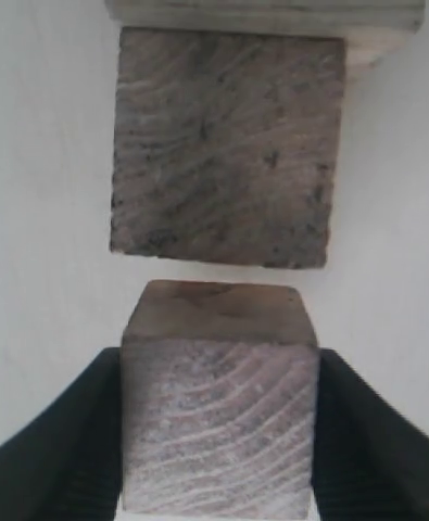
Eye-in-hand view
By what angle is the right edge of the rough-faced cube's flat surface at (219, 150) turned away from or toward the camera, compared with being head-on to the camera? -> 4 degrees toward the camera
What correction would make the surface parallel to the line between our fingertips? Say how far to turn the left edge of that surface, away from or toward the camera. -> Turn it 5 degrees toward the camera
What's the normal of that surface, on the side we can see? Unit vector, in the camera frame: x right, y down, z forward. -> [-0.08, 0.17, -0.98]
